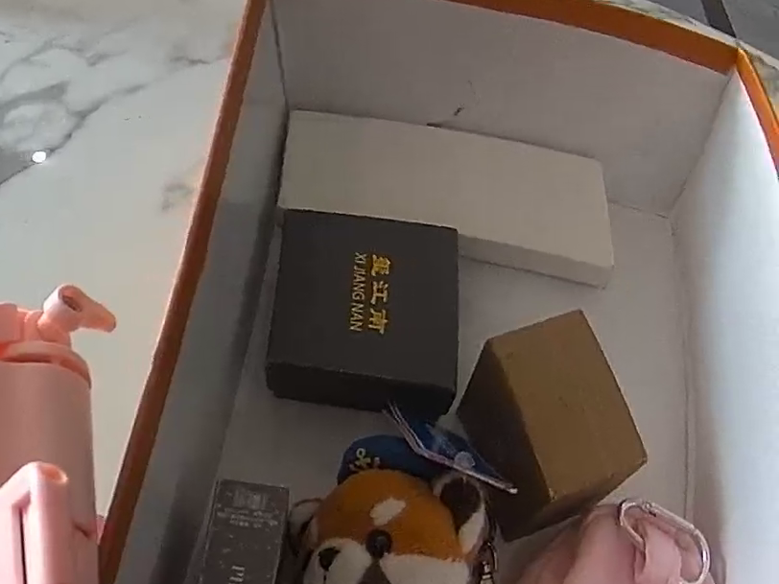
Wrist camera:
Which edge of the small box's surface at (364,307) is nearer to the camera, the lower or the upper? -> Lower
